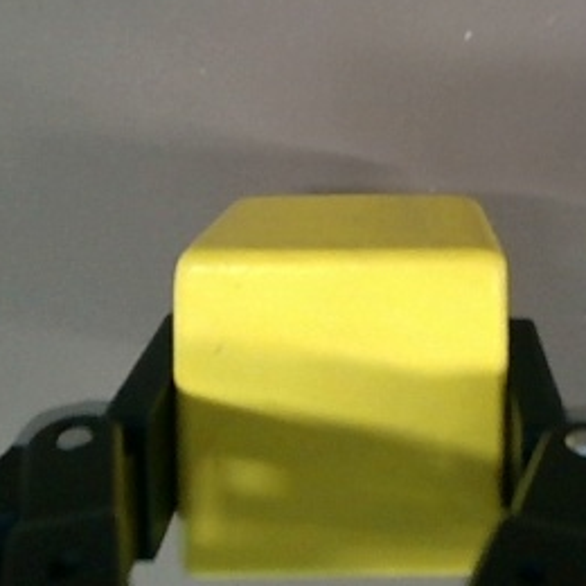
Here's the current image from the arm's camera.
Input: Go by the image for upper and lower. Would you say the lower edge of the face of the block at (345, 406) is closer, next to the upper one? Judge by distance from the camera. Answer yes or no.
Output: no
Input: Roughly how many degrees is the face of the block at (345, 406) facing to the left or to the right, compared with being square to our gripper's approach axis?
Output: to the right by 2°
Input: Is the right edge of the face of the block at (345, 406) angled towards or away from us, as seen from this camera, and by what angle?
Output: towards us by 2°
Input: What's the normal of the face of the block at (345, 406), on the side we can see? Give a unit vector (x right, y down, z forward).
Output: x=-0.10, y=0.21, z=-0.97
